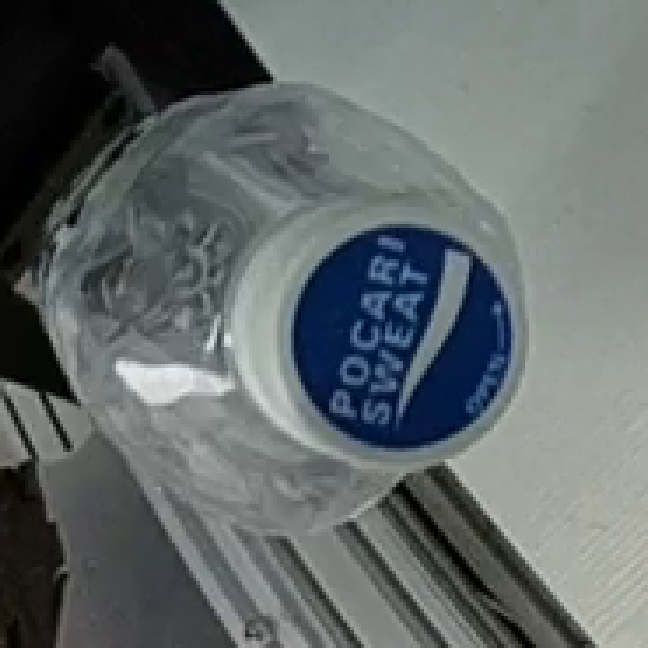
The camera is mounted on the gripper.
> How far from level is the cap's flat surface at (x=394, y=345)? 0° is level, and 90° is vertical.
51 degrees
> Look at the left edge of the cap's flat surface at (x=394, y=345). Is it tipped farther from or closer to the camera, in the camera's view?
closer to the camera
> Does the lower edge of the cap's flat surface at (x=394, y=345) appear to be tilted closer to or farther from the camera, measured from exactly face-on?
farther from the camera
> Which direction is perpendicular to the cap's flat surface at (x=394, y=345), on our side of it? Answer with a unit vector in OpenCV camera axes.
x=0.16, y=0.17, z=-0.97
